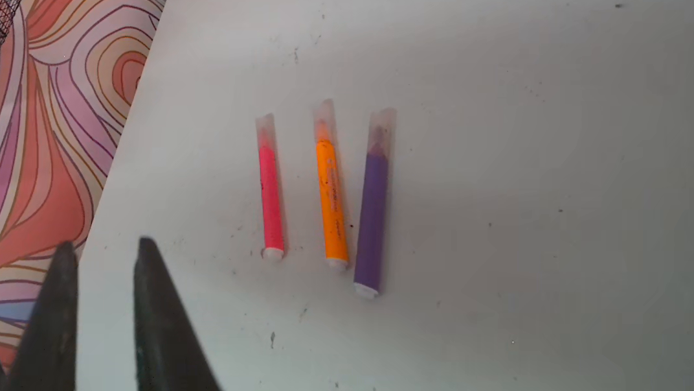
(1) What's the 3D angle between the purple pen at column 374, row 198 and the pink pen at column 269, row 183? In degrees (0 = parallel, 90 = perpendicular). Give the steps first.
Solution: Ends: upper column 383, row 107; lower column 365, row 297
Axis, lower to upper (right, down, forward): [0.19, -0.93, 0.32]
Other ends: upper column 264, row 113; lower column 275, row 260
Other axis, lower to upper: [-0.10, -0.88, 0.47]
Result: 19°
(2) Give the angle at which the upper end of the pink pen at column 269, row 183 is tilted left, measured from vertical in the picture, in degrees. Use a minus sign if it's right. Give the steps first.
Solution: Ends: upper column 264, row 113; lower column 275, row 260
Result: 4
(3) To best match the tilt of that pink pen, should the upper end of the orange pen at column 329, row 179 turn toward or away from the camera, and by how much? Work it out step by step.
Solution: Ends: upper column 321, row 99; lower column 337, row 269
Axis, lower to upper (right, down, forward): [-0.03, -0.89, 0.46]
Other ends: upper column 264, row 113; lower column 275, row 260
Other axis, lower to upper: [-0.10, -0.88, 0.47]
Result: turn it 1° away from the camera
